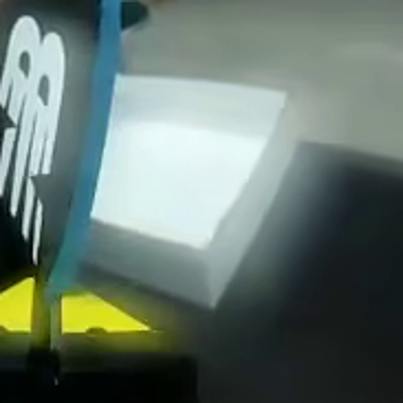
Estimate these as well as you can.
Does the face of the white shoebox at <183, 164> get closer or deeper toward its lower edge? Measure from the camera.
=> Closer.
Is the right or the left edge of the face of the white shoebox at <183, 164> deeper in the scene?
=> Left.
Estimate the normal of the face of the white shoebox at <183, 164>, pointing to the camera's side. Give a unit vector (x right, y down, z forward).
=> x=-0.17, y=-0.71, z=-0.68
